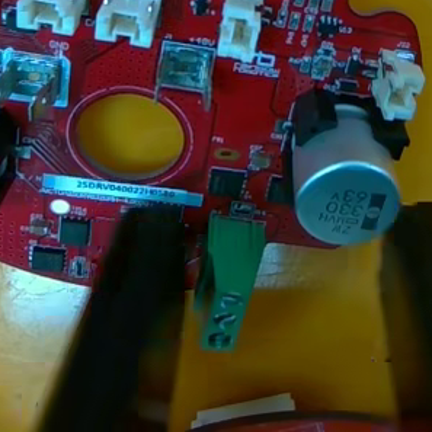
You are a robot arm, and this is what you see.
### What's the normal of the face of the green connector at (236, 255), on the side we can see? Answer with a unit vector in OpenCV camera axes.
x=0.14, y=-0.28, z=-0.95

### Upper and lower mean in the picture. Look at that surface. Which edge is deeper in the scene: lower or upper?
Upper.

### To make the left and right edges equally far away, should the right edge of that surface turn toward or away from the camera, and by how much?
Turn it toward the camera by 10 deg.

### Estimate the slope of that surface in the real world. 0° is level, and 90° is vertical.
54 deg.

